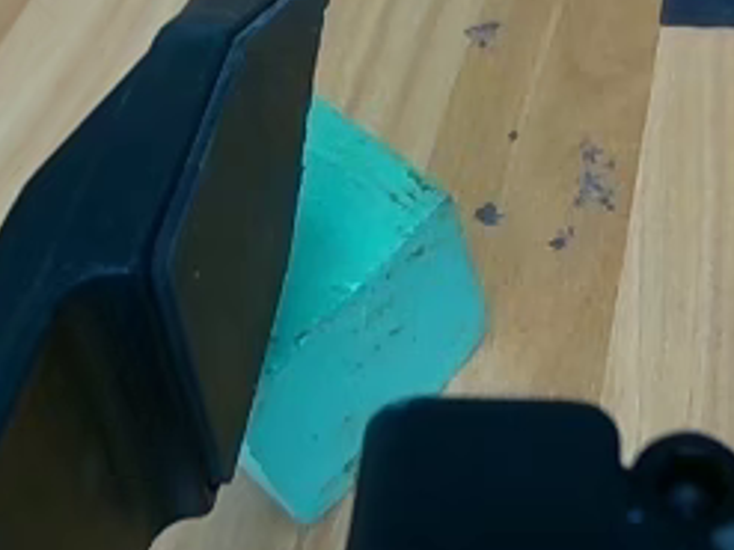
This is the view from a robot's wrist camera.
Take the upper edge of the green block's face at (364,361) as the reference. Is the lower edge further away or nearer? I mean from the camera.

Further away

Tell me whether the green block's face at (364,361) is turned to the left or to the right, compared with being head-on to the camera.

Right

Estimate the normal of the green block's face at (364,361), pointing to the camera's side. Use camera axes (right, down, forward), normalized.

[0.67, 0.53, -0.51]

